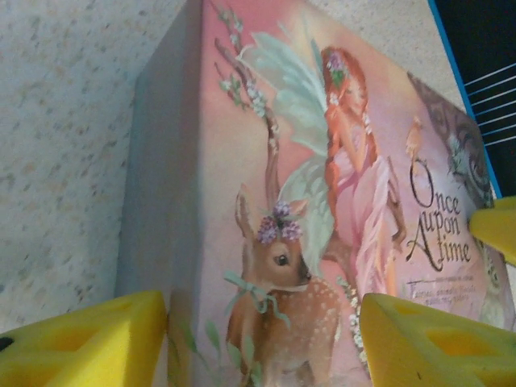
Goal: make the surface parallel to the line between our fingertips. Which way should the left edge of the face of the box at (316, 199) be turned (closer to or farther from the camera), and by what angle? Turn it farther from the camera by 39°
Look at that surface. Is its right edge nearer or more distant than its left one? More distant
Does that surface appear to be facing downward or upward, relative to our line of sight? Up
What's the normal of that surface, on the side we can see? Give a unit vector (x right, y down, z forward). [0.61, -0.19, -0.77]
